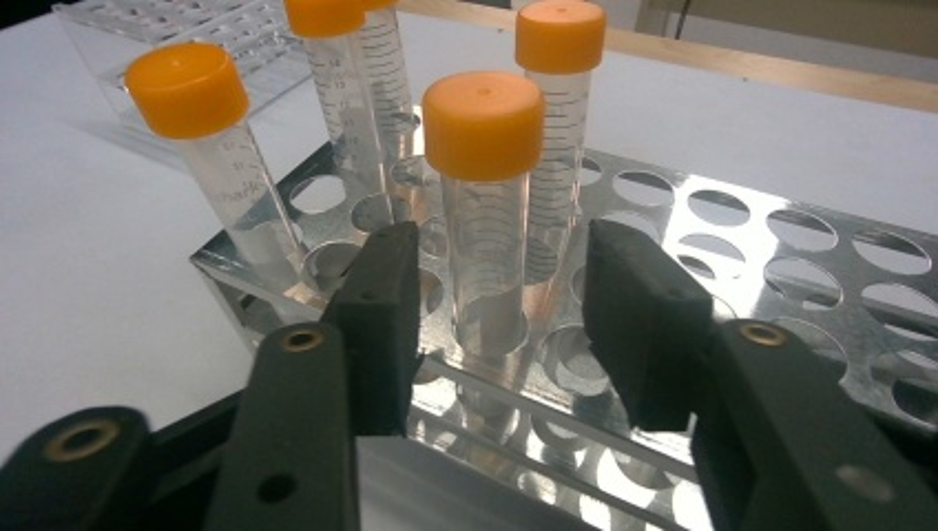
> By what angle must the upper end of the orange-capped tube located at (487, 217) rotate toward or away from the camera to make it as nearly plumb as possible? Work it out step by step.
Ends: upper (484, 73); lower (489, 355)
Axis, lower to upper (right, down, forward): x=-0.04, y=-0.73, z=-0.68
Up: x=-0.01, y=-0.67, z=-0.74
Result: turn it toward the camera by 4°
